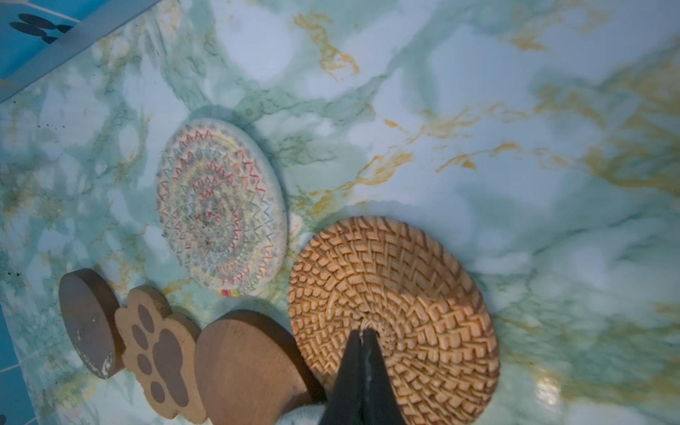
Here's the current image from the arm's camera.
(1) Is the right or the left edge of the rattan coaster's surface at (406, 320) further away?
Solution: Left
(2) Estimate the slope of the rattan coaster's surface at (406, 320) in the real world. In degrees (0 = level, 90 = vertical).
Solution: 1 degree
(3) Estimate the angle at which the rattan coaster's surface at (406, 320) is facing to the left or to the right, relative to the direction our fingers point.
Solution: 23 degrees left
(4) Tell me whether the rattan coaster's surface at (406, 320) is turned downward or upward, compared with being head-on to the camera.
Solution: Down
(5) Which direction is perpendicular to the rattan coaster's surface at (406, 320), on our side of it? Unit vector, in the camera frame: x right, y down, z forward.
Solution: (-0.43, 0.16, -0.89)
